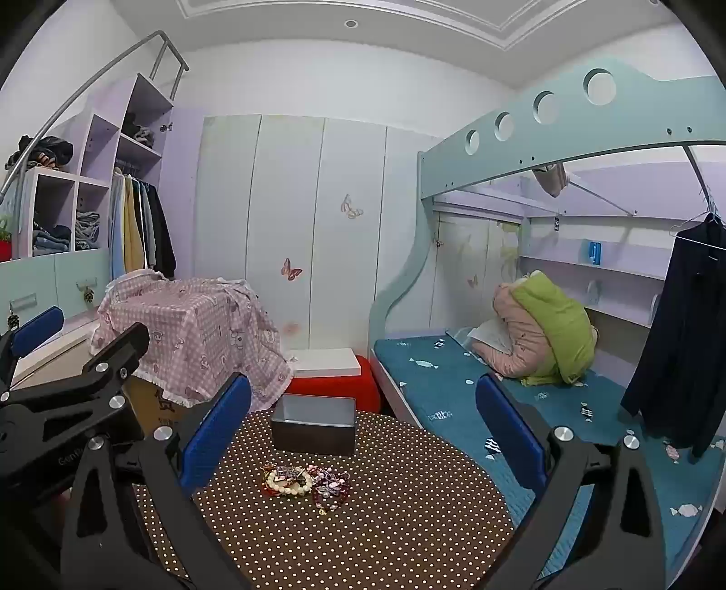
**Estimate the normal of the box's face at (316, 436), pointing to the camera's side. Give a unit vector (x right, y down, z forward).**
[0.02, 0.18, -0.98]

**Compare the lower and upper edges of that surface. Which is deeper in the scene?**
the lower edge

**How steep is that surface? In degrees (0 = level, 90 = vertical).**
90°

